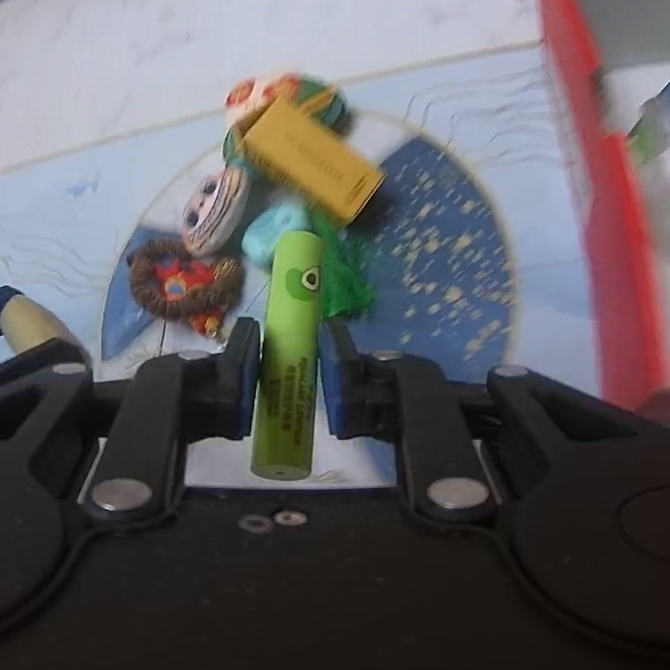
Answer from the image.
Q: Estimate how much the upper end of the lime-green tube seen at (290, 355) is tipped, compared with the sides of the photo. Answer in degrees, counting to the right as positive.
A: 5
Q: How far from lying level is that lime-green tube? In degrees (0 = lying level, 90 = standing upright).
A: 5°
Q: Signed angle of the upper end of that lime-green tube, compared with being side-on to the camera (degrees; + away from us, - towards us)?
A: 20
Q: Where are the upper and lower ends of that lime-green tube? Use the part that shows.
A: (301, 229) and (279, 480)
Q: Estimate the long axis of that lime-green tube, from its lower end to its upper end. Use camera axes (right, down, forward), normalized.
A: [0.05, -0.93, 0.37]
